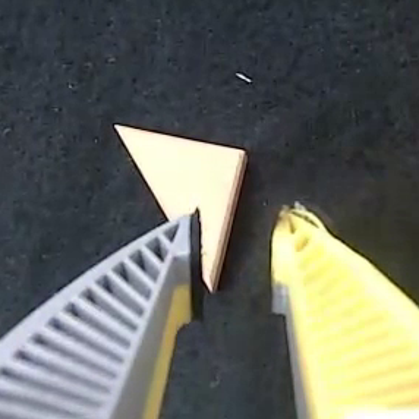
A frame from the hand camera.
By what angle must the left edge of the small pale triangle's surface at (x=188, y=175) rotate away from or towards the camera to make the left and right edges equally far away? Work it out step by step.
Normal (right, down, forward): [-0.20, -0.18, -0.96]
Result: Turn it towards the camera by 14°.

